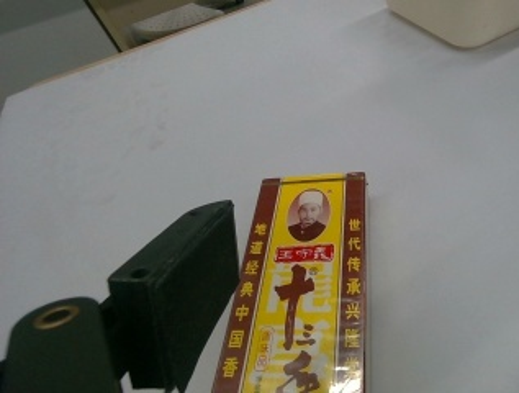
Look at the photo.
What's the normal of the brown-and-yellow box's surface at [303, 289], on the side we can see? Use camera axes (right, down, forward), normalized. x=-0.30, y=-0.63, z=-0.71
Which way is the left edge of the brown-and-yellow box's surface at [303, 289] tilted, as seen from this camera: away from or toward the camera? away
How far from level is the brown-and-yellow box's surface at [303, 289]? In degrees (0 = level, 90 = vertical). 1°
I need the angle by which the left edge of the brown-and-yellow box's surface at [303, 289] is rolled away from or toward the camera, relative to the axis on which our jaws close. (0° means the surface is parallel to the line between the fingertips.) 7° away
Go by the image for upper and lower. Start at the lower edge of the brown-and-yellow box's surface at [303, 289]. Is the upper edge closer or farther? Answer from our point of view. farther
